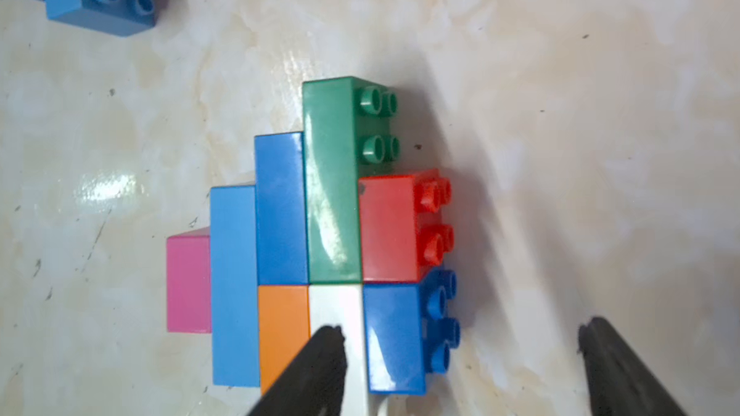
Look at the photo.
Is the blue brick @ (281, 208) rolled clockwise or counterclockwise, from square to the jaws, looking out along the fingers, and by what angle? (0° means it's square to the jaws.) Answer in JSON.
{"direction": "counterclockwise", "degrees": 3}
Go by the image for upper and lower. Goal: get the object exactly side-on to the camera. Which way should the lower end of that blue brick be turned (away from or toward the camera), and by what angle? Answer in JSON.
{"turn": "toward", "degrees": 7}
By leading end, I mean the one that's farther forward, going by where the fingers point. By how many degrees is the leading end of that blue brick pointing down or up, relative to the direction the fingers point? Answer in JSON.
{"direction": "up", "degrees": 60}
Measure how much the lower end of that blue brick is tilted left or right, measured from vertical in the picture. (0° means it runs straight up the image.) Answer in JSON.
{"direction": "right", "degrees": 1}
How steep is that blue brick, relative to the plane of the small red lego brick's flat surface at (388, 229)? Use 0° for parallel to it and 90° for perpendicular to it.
0°
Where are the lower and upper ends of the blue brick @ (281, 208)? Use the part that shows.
(283, 289) and (280, 133)
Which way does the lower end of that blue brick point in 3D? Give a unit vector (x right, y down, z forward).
[0.05, 0.99, 0.13]
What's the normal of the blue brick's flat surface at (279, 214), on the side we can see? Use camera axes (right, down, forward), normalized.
[-0.43, 0.14, -0.89]
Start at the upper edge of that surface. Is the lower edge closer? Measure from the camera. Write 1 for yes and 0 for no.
0
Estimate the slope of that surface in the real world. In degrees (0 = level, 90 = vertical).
2°
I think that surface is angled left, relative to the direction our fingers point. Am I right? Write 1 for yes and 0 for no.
1
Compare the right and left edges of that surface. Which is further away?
left
